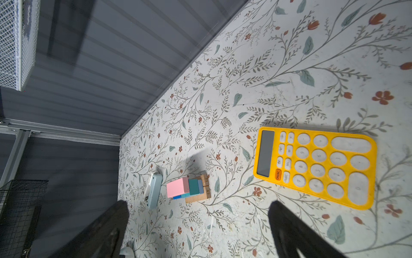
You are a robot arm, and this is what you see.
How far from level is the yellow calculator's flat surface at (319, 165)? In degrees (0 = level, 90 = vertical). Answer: 3 deg
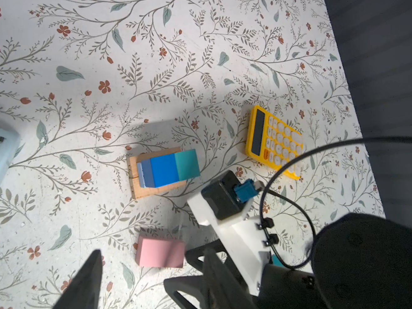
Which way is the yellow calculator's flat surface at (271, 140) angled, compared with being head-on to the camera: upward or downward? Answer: up
